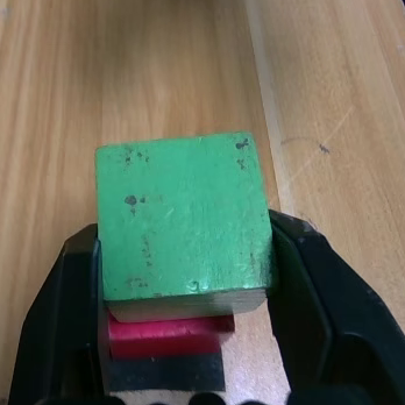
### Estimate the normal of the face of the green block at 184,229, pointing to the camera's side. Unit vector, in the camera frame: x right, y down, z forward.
(0.07, -0.36, -0.93)

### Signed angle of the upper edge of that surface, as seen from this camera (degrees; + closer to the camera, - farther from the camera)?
-18

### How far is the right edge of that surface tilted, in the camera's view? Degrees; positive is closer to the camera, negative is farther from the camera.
-2

